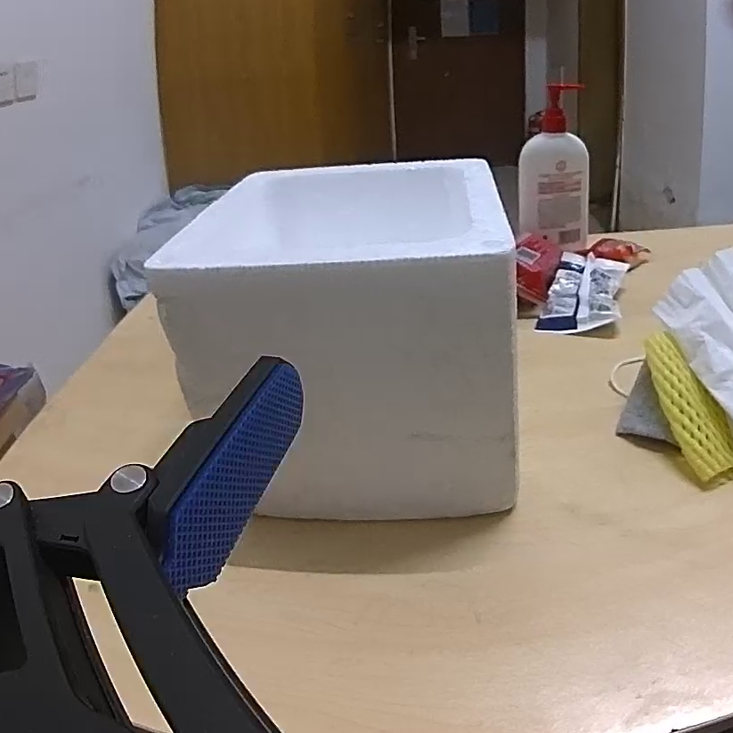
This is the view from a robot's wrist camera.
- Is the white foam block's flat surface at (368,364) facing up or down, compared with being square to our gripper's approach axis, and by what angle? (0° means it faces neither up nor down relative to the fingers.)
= Down by 2 deg
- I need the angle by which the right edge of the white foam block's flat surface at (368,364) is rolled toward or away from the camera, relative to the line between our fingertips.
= Away from the camera by 7 deg
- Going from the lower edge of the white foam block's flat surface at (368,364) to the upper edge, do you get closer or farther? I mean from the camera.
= Closer
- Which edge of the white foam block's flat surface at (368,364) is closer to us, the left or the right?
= The right edge
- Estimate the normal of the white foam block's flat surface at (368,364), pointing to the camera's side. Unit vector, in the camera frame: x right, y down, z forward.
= [-0.13, 0.56, -0.82]
